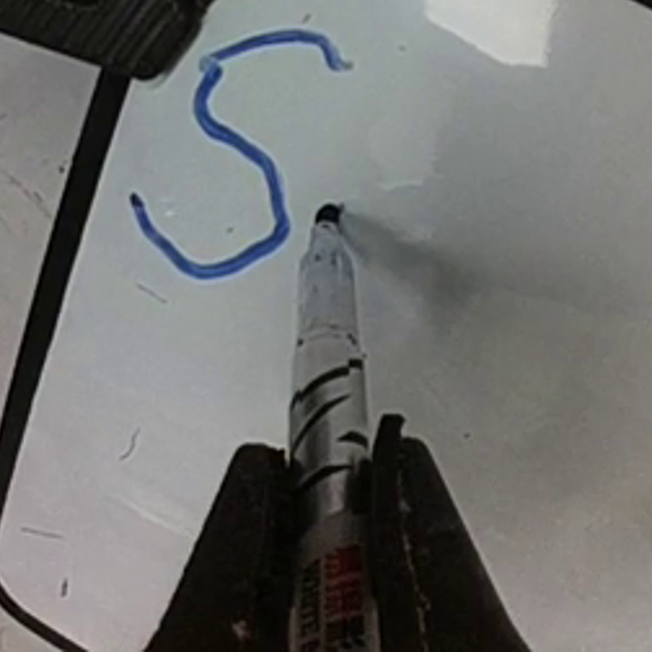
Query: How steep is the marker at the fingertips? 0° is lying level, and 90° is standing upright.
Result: 30 degrees
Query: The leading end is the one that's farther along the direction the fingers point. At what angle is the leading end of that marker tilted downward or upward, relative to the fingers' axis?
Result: 7 degrees down
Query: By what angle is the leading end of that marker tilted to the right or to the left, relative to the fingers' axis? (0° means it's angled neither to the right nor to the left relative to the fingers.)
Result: 0 degrees
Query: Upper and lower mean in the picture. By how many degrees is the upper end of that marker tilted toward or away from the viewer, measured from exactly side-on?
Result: 49 degrees away
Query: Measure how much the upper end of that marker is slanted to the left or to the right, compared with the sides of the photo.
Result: 1 degree left
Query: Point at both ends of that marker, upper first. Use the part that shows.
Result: <327, 205> and <331, 651>
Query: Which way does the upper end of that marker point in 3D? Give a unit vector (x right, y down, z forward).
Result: (0.00, -0.62, 0.78)
